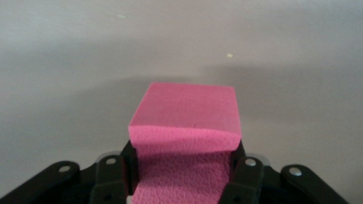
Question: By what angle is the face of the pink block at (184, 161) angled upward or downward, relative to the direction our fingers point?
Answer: Down by 10°.

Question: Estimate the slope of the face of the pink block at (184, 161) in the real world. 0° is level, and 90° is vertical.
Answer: 7°.

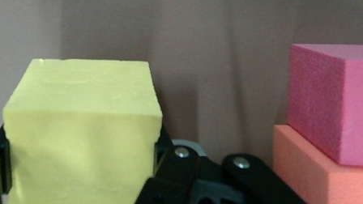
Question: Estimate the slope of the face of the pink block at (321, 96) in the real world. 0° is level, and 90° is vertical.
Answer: 87°.

